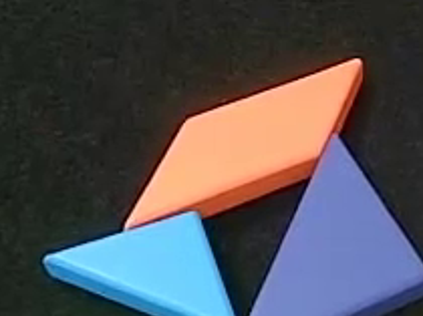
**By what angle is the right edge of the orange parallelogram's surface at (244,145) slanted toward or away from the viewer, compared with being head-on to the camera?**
toward by 12 deg

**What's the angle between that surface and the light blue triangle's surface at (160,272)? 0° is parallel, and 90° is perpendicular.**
5 deg

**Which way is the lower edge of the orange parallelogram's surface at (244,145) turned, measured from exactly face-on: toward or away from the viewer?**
toward

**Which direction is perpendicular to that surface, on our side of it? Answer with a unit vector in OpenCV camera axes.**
x=-0.17, y=-0.67, z=-0.72

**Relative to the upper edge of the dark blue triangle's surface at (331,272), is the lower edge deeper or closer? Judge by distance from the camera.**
closer

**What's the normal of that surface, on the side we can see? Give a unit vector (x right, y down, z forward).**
x=-0.13, y=-0.60, z=-0.79

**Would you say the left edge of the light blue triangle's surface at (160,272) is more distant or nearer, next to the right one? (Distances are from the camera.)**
more distant

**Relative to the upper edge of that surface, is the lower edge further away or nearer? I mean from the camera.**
nearer

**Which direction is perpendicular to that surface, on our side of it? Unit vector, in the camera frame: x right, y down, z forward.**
x=-0.16, y=-0.61, z=-0.78

